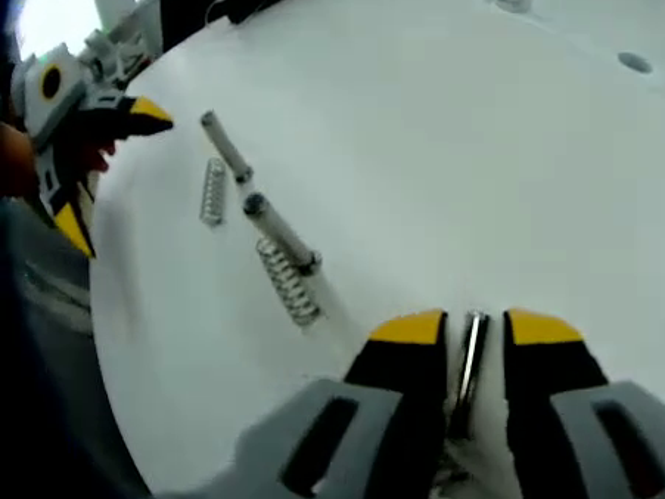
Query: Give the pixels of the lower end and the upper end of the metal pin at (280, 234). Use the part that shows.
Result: (315, 269) and (247, 196)
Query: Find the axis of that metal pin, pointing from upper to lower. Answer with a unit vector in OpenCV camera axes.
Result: [0.34, 0.41, 0.84]
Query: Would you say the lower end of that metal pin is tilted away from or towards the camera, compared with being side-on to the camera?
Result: away from the camera
